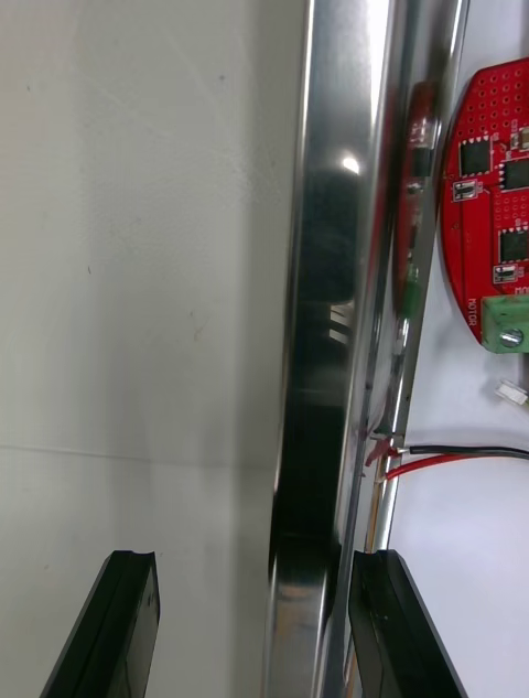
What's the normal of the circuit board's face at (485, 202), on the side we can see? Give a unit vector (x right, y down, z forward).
[-0.22, 0.30, -0.93]
